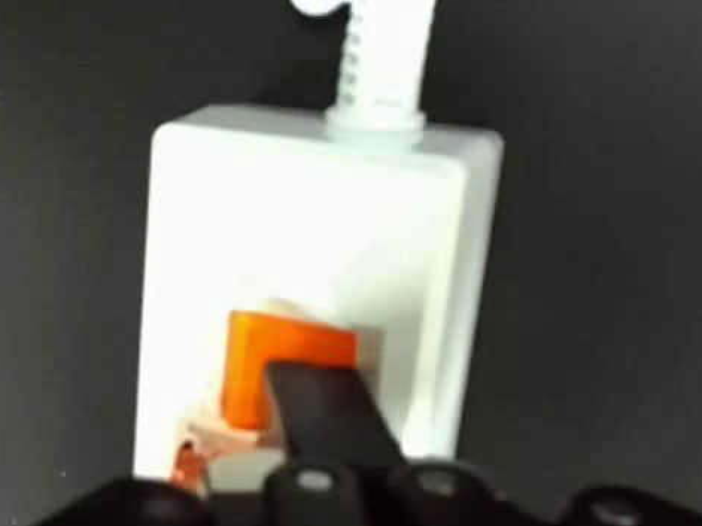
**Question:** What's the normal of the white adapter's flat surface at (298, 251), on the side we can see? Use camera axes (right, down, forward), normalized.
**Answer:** [-0.09, 0.25, -0.96]

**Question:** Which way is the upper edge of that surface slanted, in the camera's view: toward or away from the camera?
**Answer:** Toward

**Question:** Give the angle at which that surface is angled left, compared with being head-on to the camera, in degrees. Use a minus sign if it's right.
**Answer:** 8

